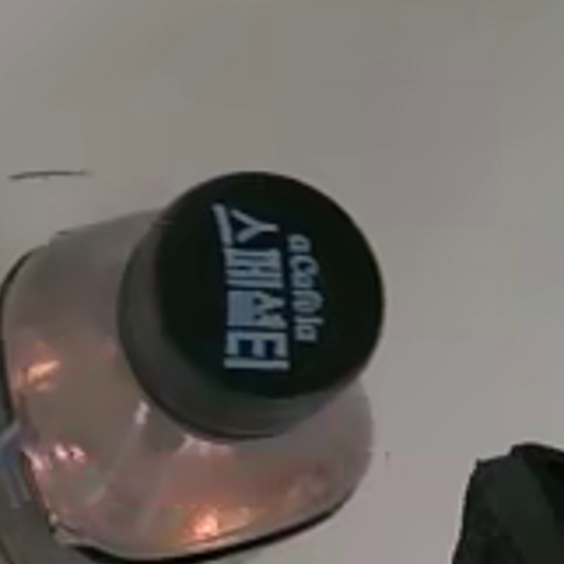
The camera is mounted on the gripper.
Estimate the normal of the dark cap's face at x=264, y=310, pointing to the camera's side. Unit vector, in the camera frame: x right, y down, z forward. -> x=0.26, y=-0.38, z=-0.89
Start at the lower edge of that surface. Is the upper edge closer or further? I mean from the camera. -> Further.
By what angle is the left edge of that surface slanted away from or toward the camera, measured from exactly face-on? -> 16 degrees toward.
